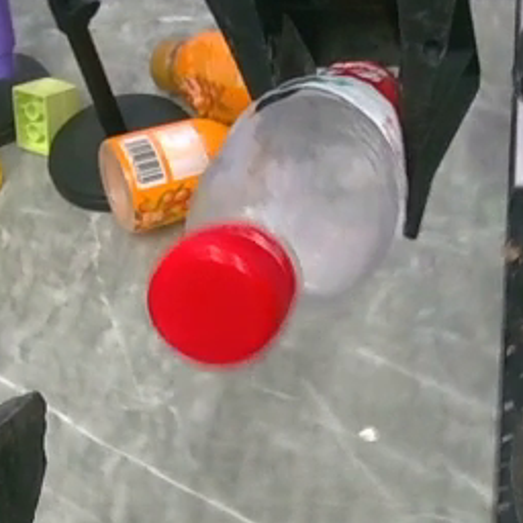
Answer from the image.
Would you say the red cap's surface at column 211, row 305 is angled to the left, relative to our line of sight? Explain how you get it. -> Normal (right, down, forward): [-0.23, 0.34, -0.91]
Result: yes
